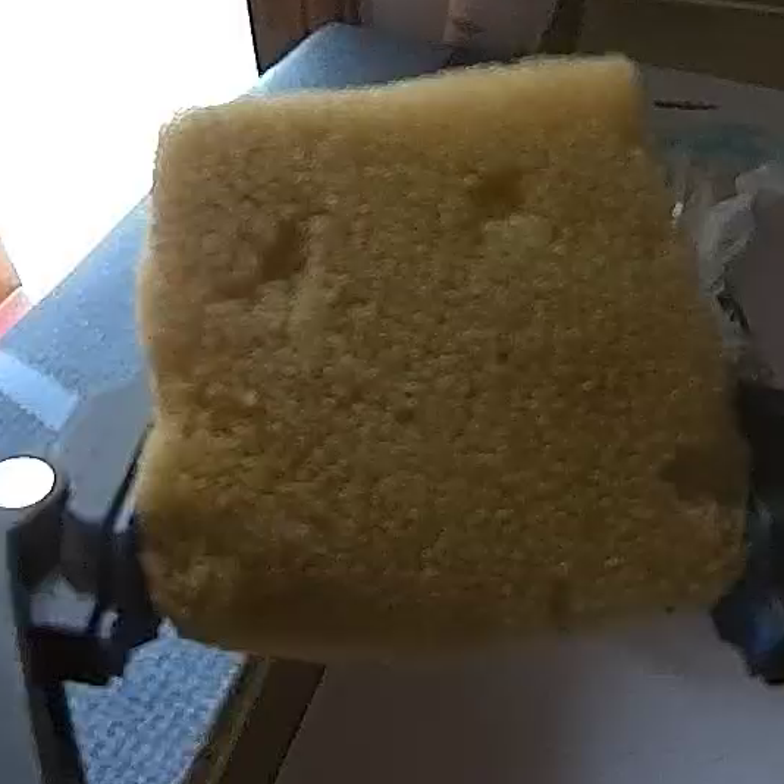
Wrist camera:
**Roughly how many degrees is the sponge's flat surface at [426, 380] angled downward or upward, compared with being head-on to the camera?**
19° upward

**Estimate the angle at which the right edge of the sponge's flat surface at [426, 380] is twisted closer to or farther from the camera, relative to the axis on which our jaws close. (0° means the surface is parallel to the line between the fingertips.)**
1° closer to the camera

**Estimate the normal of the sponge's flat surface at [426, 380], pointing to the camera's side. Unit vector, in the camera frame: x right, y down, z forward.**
(-0.04, -0.31, -0.95)

